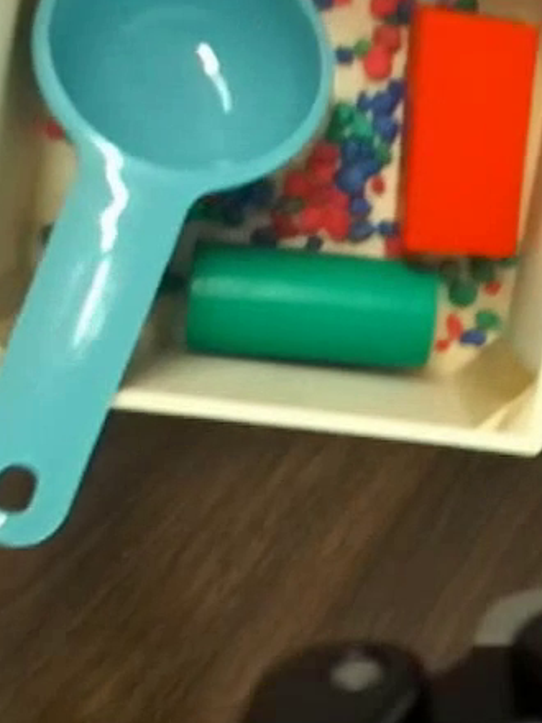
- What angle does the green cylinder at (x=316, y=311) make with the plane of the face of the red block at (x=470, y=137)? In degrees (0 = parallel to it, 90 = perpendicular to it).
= 1 deg.
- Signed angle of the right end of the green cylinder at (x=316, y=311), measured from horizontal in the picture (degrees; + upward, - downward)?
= -6
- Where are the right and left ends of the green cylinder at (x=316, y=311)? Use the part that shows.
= (x=438, y=324) and (x=184, y=298)
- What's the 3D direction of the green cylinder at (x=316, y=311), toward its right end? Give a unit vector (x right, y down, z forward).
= [1.00, 0.09, -0.02]
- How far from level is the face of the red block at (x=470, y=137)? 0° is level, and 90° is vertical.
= 3 deg.
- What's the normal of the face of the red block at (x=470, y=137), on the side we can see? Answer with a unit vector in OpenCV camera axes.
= [-0.05, 0.27, -0.96]
